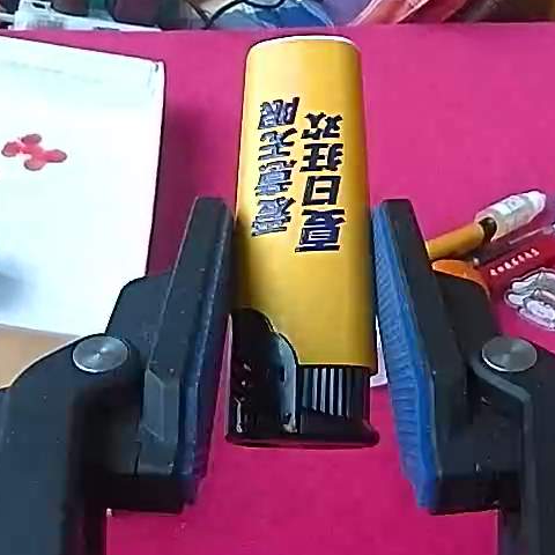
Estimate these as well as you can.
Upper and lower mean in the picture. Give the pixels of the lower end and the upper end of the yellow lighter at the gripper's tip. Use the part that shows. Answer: (x=303, y=448) and (x=301, y=34)
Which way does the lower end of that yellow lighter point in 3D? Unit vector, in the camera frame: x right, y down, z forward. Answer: [-0.01, 0.96, -0.28]
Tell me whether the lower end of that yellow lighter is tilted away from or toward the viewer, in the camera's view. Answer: toward
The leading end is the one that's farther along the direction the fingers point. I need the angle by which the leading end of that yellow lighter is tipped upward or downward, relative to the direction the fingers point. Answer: up by 41°
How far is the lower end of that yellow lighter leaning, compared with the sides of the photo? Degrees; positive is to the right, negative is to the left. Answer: 0
